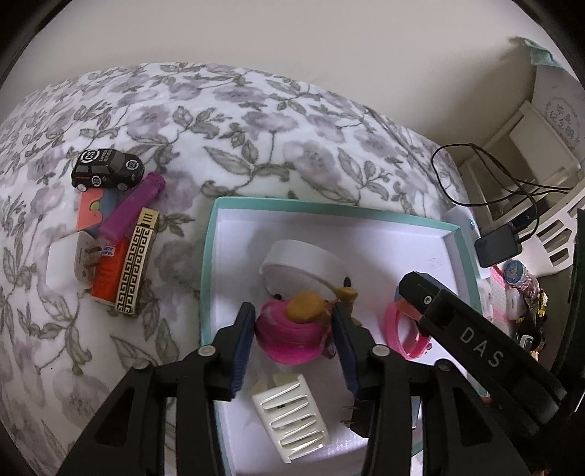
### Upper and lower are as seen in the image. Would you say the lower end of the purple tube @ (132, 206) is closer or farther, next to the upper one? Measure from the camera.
closer

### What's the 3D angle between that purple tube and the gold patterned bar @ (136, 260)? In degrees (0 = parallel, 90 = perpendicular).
21 degrees

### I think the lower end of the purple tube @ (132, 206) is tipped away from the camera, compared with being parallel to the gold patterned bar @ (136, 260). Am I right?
no

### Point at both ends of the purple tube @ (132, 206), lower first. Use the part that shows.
(105, 240) and (161, 175)

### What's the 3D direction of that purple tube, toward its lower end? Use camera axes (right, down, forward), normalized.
x=-0.04, y=0.67, z=-0.74

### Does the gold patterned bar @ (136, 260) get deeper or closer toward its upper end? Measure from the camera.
deeper

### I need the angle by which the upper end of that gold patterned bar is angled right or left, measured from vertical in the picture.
right by 15 degrees

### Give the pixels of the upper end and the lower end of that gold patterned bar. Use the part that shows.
(152, 209) and (125, 313)

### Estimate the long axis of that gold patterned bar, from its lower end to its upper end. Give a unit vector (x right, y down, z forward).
x=0.05, y=-0.89, z=0.45

